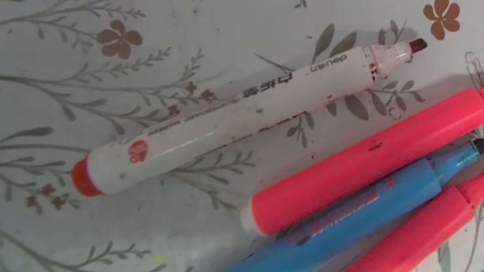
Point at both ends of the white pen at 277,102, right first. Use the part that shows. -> 425,42 and 74,185
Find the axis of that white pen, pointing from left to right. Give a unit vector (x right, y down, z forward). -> x=0.89, y=-0.36, z=-0.29
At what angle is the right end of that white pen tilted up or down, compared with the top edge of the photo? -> 22° up
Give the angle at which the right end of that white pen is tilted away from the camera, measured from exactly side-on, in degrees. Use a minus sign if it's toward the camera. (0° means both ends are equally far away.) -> -13
